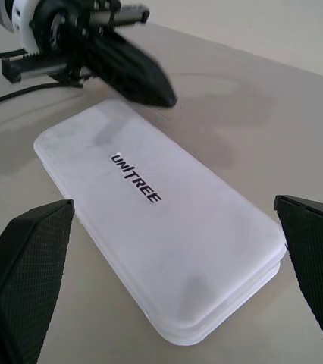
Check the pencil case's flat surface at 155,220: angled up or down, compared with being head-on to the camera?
Up
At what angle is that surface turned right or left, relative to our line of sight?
Left by 10°
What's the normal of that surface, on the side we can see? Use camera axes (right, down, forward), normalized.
(-0.13, -0.66, -0.74)
